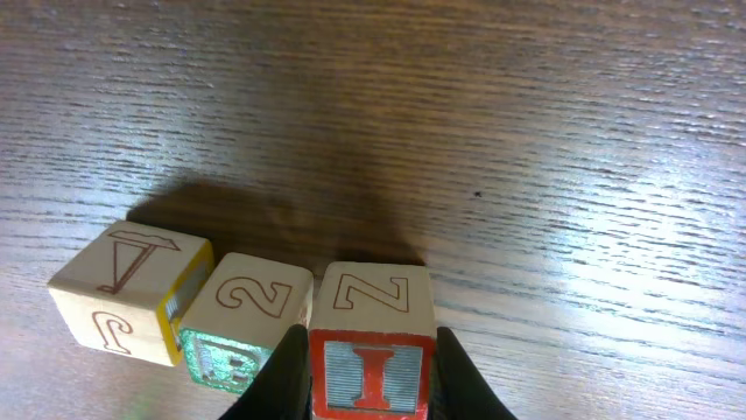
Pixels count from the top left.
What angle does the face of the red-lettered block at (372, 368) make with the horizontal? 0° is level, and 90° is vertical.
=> 18 deg
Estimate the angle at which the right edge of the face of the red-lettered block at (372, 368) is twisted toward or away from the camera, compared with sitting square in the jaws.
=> 3 deg toward the camera
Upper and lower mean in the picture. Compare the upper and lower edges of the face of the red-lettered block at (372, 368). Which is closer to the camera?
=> The upper edge
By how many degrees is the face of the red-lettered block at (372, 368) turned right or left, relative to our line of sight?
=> 4 deg left
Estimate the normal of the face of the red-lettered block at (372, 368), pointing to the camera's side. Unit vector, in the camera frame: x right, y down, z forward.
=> x=-0.06, y=0.31, z=-0.95
